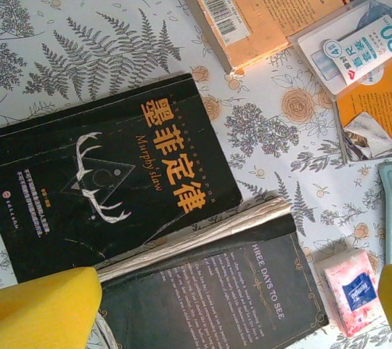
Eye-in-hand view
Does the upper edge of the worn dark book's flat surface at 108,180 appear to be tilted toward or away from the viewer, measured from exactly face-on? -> away
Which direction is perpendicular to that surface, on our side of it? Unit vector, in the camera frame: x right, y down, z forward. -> [0.04, -0.16, -0.99]
